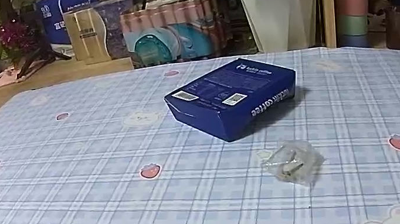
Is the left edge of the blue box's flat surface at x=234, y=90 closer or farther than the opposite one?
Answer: Farther.
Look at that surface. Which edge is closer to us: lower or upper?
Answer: The lower edge.
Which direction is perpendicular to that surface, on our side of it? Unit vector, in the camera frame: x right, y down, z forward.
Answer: (-0.20, -0.85, -0.49)
